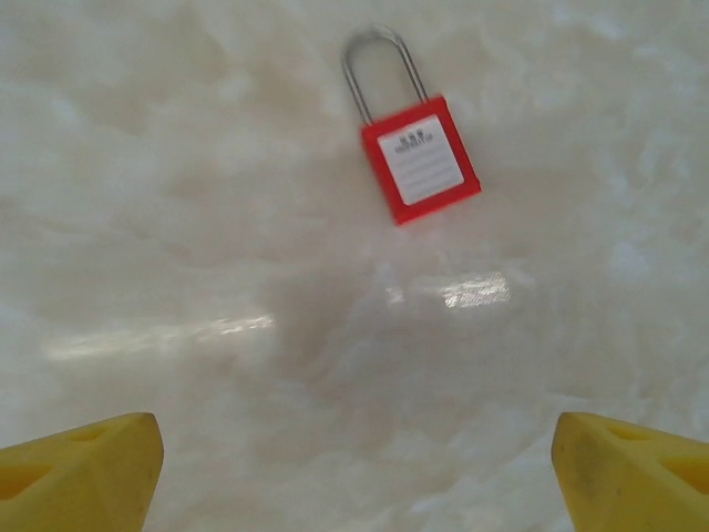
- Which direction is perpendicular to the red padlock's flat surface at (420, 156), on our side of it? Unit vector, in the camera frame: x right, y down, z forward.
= x=-0.03, y=0.03, z=-1.00
